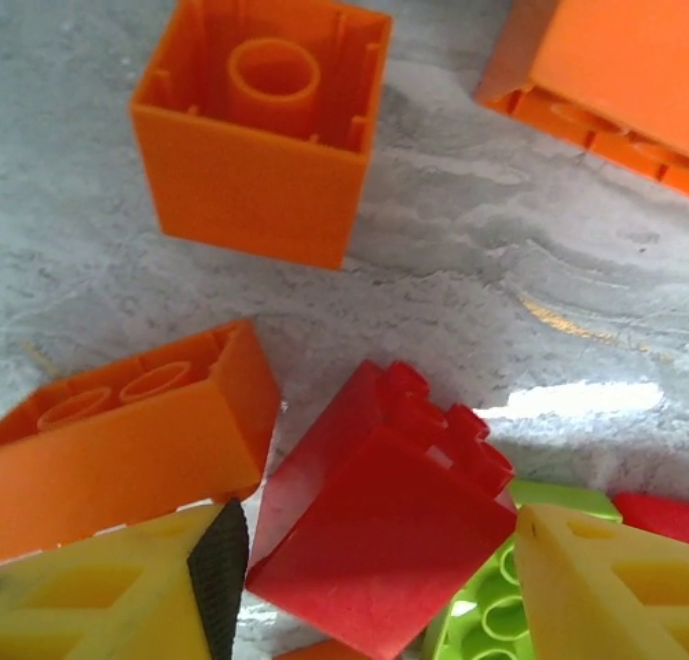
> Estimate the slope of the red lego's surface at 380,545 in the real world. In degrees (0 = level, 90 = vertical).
1°
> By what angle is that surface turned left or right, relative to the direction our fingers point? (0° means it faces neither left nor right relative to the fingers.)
right by 4°
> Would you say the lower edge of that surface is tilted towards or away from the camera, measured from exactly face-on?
away
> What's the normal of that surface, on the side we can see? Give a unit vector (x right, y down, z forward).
[0.01, 0.29, -0.96]
